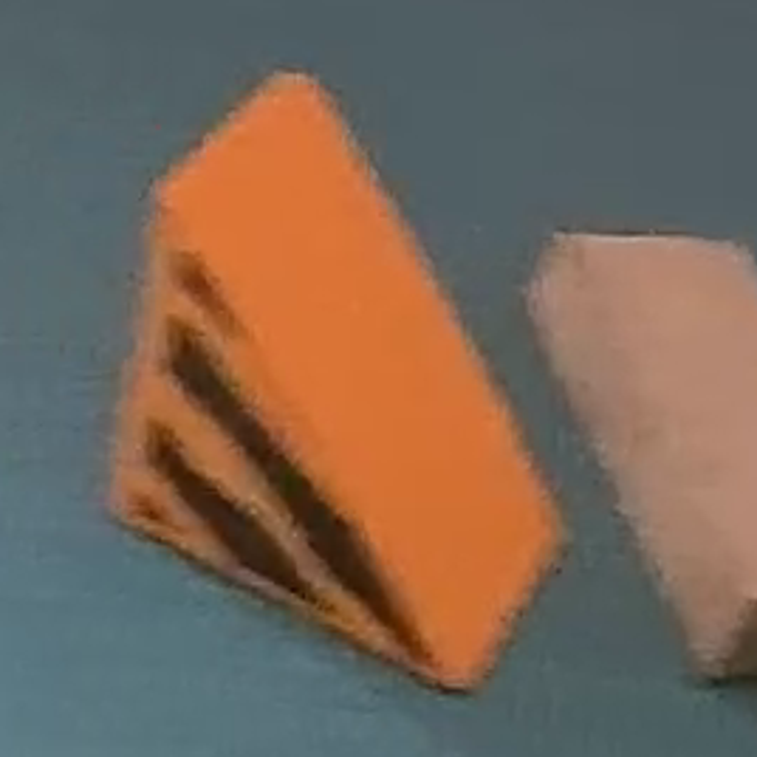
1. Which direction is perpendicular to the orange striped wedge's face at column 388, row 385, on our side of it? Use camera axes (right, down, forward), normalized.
(0.79, -0.22, -0.58)
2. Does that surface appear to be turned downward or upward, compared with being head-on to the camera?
Up.
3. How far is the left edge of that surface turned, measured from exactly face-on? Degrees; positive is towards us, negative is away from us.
54
